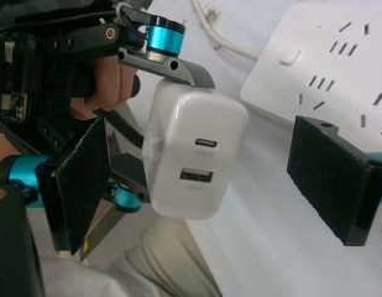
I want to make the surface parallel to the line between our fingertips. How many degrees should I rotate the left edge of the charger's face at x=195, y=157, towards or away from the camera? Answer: Turn it away from the camera by 1°.
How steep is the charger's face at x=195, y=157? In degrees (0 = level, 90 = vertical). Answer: 60°.
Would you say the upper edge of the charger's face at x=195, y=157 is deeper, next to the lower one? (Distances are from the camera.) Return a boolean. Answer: False
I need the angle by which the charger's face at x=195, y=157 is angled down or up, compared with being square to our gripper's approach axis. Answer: Down by 1°.
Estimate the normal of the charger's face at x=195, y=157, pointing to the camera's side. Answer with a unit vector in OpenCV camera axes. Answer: x=0.07, y=0.32, z=-0.94
